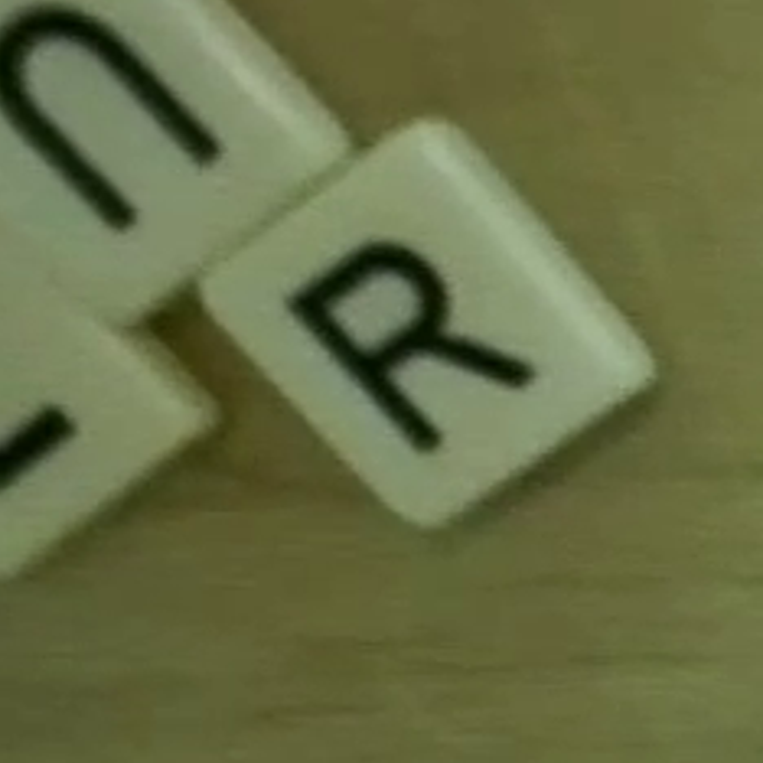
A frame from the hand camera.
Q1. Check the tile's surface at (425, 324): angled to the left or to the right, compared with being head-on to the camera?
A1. Left

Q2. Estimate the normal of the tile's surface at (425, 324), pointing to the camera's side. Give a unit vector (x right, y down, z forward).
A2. (-0.47, 0.21, -0.86)

